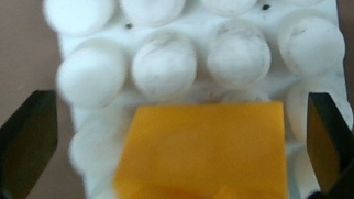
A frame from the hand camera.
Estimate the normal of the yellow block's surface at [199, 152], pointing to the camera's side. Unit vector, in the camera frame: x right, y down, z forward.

[-0.13, -0.76, -0.64]

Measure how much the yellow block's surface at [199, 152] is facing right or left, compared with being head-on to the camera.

Left by 8 degrees

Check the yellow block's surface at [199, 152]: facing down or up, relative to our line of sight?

Up

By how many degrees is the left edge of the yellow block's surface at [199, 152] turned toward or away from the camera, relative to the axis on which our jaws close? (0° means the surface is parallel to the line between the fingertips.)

Away from the camera by 4 degrees

